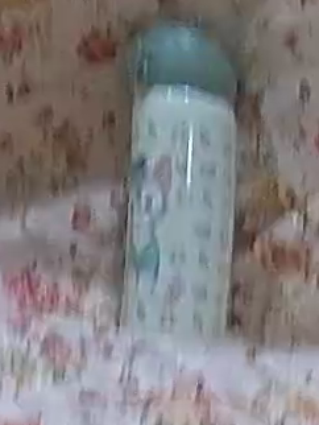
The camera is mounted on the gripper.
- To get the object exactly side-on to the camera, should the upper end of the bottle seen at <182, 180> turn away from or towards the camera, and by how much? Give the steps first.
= Ends: upper <180, 23>; lower <173, 337>
Axis, lower to upper (right, down, forward): x=0.10, y=-0.99, z=0.13
Result: turn it 10° towards the camera
